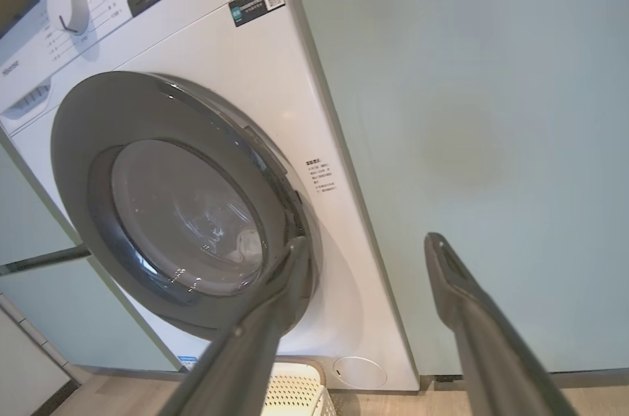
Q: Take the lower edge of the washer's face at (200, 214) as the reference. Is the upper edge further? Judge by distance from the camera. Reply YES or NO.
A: NO
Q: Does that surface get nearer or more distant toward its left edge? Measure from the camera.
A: More distant
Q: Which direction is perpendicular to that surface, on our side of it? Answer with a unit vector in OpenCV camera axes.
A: (-0.40, 0.48, -0.78)
